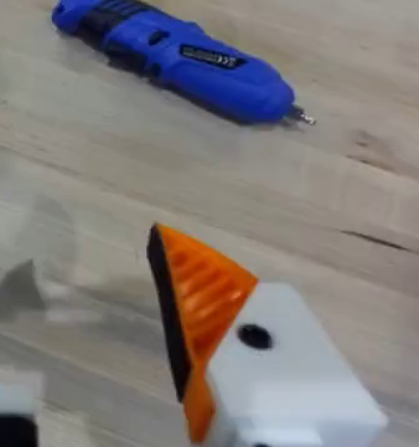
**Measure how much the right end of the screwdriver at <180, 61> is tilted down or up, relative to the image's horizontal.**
23 degrees down

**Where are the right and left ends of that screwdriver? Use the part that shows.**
<316, 119> and <55, 7>

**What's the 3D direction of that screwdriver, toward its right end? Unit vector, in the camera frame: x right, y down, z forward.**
[0.87, 0.46, 0.16]

